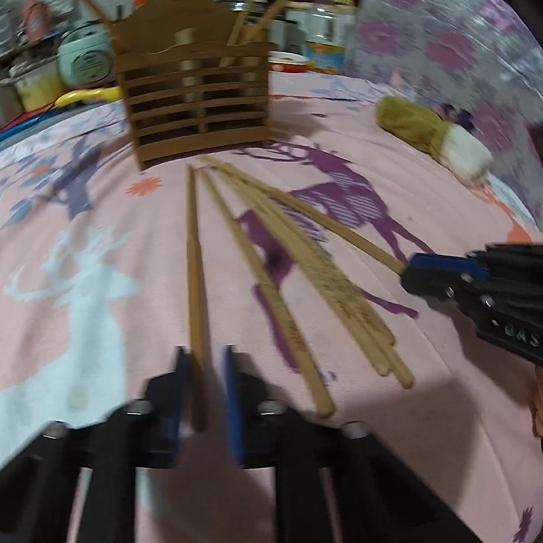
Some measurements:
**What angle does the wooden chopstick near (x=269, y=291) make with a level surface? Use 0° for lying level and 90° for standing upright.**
0°.

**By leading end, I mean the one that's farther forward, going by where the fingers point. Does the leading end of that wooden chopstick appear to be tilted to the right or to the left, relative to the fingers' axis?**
Left.

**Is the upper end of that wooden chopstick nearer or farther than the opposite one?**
Farther.

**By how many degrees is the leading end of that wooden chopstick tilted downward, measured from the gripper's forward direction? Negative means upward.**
-37

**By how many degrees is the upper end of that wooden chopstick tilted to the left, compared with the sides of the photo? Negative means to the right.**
28

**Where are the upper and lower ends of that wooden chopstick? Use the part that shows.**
(x=200, y=171) and (x=329, y=415)

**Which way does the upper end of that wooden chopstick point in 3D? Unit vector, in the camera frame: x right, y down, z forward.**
[-0.42, -0.73, 0.54]

